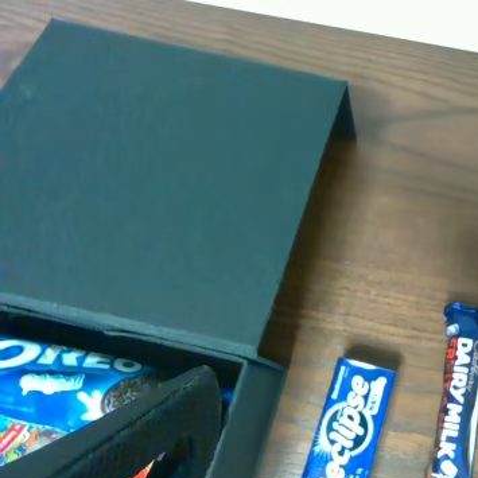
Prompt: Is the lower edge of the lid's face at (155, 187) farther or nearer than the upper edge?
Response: Nearer

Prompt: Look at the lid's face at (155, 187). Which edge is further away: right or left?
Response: The left edge

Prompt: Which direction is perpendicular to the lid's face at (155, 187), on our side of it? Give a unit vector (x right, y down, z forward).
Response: [-0.29, -0.36, -0.89]

